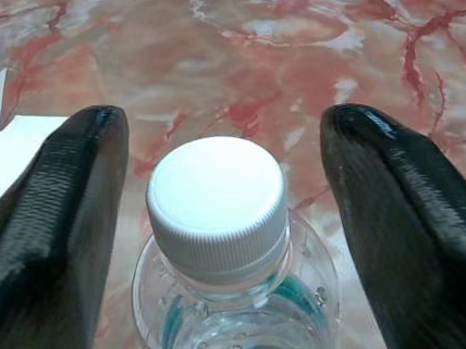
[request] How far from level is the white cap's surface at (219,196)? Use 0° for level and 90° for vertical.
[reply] 5 degrees.
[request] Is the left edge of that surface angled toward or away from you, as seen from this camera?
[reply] Away.
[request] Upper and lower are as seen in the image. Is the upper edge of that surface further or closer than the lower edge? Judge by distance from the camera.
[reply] Further.
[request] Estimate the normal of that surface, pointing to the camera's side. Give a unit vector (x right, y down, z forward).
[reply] (-0.17, -0.65, -0.74)
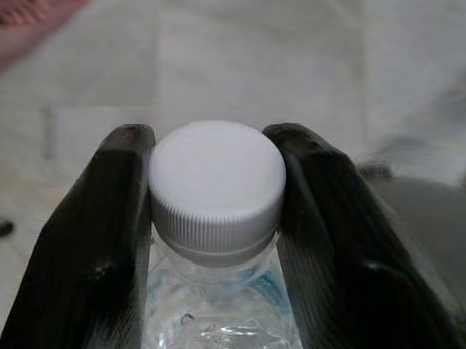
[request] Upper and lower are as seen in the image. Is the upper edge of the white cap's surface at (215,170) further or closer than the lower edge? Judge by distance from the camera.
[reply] Further.
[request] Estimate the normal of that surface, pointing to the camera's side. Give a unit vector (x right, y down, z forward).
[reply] (0.05, -0.67, -0.74)
